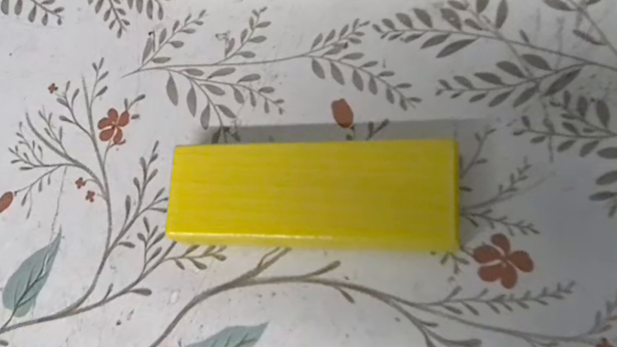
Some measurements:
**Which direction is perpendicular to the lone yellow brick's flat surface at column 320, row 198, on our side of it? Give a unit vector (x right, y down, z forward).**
x=-0.23, y=-0.25, z=-0.94

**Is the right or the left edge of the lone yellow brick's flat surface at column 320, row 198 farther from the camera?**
Left.

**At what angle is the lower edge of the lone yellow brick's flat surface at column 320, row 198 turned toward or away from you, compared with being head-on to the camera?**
13 deg toward.

